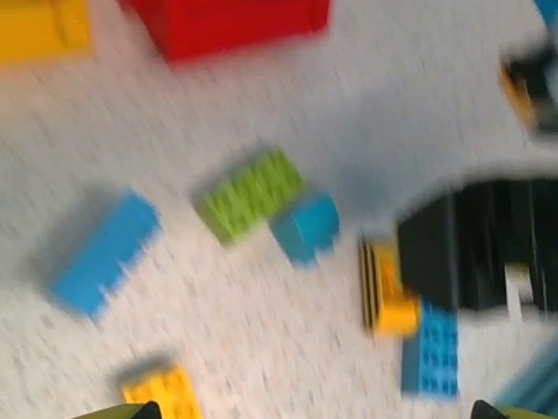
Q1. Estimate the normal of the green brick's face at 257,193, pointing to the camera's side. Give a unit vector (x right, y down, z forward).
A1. [0.40, -0.29, -0.87]

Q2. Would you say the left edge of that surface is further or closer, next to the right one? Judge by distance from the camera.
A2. closer

